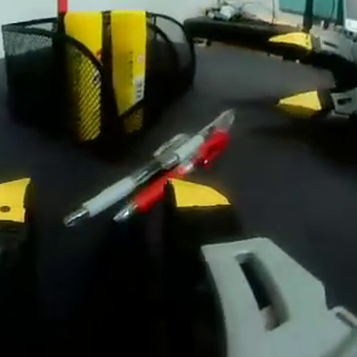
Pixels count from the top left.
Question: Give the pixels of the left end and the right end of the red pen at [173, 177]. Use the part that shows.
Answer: [112, 217] and [230, 132]

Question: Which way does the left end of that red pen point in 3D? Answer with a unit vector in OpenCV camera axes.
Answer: x=-0.59, y=0.44, z=-0.68

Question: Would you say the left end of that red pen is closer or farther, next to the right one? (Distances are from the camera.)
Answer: Closer.

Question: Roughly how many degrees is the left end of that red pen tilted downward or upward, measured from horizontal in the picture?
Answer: 36 deg down.

